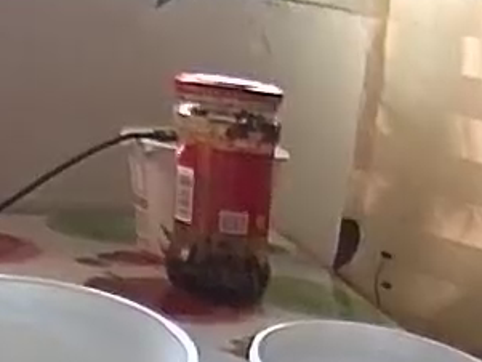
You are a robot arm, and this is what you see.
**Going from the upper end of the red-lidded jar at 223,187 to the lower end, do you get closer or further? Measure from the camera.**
Further

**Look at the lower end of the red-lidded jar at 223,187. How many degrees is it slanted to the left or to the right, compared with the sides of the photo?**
To the left by 5°

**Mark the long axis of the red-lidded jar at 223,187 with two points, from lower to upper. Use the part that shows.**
211,300 and 231,75

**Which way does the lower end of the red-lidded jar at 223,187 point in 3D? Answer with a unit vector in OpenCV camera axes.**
x=-0.13, y=0.98, z=0.15

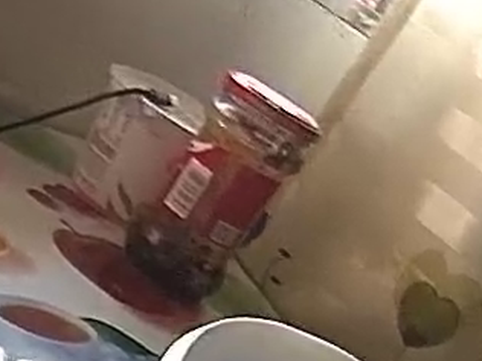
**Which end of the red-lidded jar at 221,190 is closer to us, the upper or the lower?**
The upper end

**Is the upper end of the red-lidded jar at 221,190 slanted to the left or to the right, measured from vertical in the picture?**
To the right

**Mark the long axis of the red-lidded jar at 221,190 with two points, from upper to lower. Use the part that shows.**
283,95 and 158,285

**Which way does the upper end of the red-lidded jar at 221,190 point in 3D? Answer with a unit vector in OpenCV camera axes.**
x=0.55, y=-0.82, z=-0.19

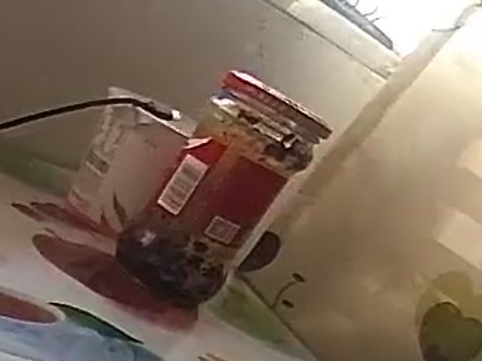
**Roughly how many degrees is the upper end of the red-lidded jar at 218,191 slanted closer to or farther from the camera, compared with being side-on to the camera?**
Closer to the camera by 8°

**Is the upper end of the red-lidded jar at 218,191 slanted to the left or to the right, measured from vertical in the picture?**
To the right

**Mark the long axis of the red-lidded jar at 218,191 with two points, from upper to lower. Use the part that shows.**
285,94 and 153,292

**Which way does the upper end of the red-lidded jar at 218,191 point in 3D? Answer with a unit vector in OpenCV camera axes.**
x=0.52, y=-0.85, z=-0.10

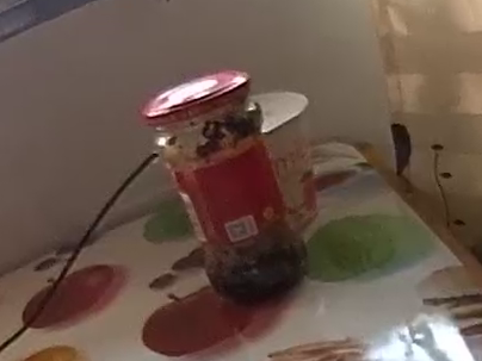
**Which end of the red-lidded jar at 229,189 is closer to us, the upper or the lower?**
The upper end

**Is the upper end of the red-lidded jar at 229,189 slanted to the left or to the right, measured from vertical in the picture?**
To the left

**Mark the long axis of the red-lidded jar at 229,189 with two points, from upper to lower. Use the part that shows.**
189,80 and 270,298

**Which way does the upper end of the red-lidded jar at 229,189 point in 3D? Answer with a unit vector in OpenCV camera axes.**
x=-0.32, y=-0.89, z=-0.32

